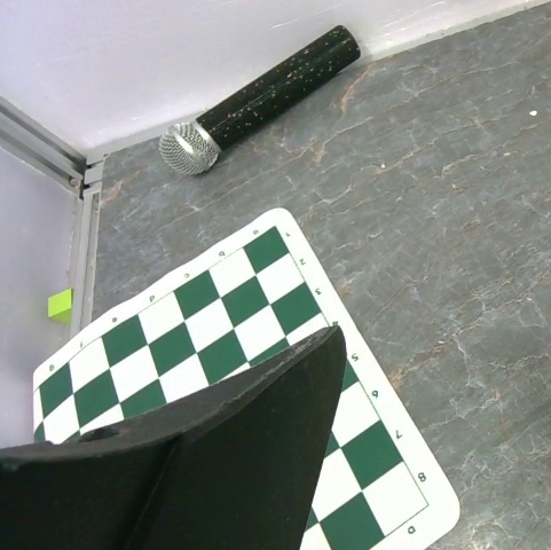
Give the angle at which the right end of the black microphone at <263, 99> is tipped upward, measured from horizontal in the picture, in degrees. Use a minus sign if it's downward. 35
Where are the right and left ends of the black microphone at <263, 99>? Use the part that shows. <353, 37> and <168, 165>
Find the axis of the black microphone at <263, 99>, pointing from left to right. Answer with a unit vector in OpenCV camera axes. [0.75, -0.66, -0.06]
